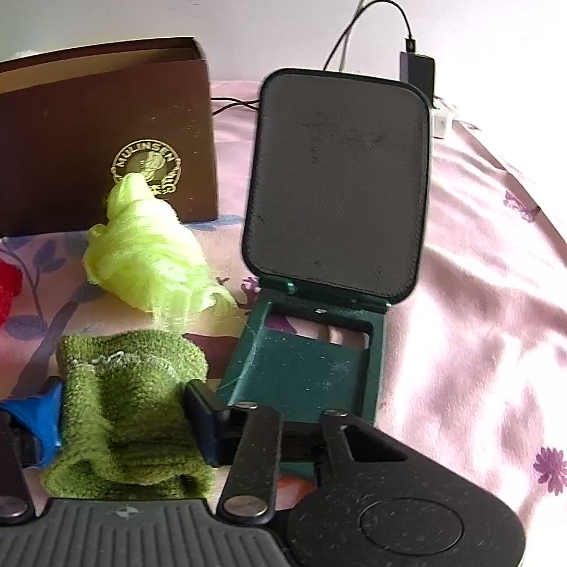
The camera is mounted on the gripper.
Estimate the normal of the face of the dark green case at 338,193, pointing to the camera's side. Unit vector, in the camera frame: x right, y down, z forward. x=-0.12, y=0.06, z=-0.99
